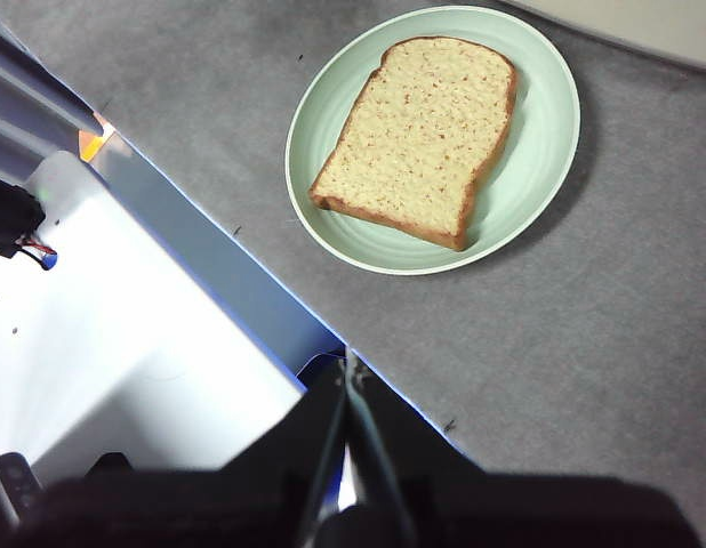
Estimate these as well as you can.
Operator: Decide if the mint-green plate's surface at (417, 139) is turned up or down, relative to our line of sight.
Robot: Up.
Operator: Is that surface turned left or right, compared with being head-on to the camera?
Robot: Left.
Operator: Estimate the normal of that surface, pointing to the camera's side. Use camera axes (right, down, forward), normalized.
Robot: [-0.31, -0.30, -0.90]
